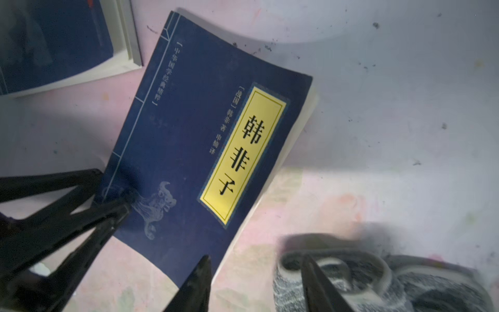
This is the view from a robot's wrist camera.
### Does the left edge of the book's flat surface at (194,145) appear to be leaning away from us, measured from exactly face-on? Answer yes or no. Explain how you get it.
Normal (right, down, forward): [-0.15, 0.10, -0.98]
Result: yes

